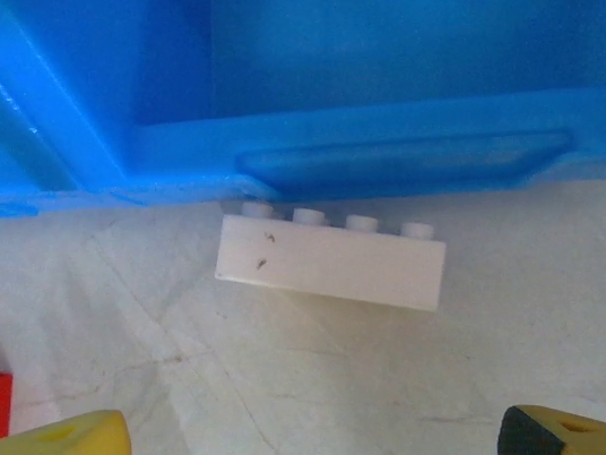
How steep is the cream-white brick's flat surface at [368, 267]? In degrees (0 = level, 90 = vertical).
3°.
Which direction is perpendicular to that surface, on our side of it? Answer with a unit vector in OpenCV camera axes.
x=-0.20, y=-0.13, z=-0.97
